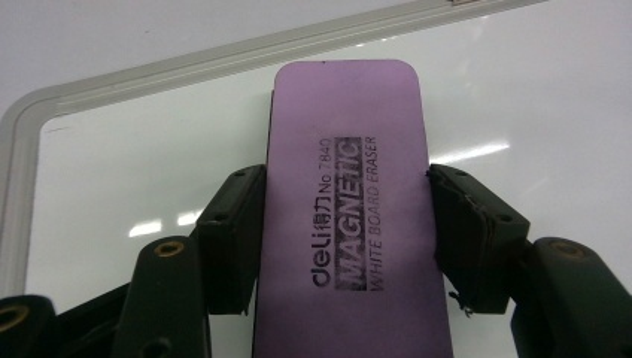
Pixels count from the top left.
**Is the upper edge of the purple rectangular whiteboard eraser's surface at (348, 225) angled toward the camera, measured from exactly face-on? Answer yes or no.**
no

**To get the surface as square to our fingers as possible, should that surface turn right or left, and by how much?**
turn it 1° right

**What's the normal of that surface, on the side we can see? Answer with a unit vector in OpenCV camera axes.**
x=-0.01, y=-0.38, z=-0.93

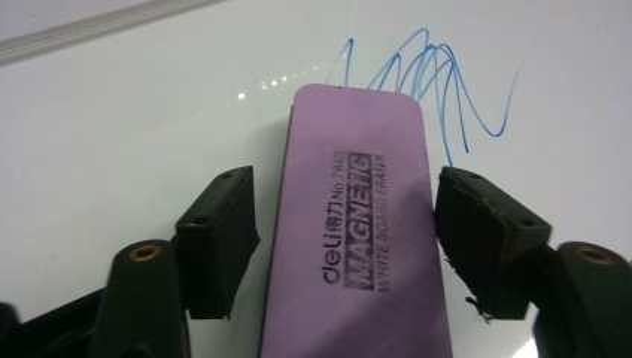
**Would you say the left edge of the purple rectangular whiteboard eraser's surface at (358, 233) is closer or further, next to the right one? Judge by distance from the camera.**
closer

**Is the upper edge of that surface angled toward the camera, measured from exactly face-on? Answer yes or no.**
no

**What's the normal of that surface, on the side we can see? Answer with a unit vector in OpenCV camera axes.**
x=0.07, y=-0.49, z=-0.87

